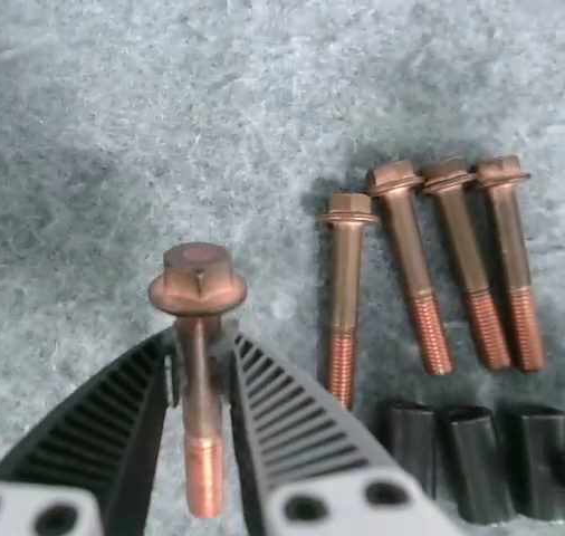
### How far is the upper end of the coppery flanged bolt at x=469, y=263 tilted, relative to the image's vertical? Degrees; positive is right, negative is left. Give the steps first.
Ends: upper x=441, y=161; lower x=498, y=368
Result: -15

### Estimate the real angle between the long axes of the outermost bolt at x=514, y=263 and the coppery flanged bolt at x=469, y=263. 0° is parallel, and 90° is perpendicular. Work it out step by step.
Ends: lower x=534, y=371; upper x=495, y=158
Axis, upper to lower (right, down, forward): (0.17, 0.98, 0.01)
Other ends: upper x=441, y=161; lower x=498, y=368
Other axis, lower to upper: (-0.26, -0.96, -0.04)
Result: 5 degrees

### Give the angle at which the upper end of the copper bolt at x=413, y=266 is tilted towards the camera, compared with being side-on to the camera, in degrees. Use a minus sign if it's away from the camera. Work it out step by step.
Ends: upper x=388, y=163; lower x=440, y=374
Axis, lower to upper (right, down, forward): (-0.23, -0.97, -0.02)
Result: 4

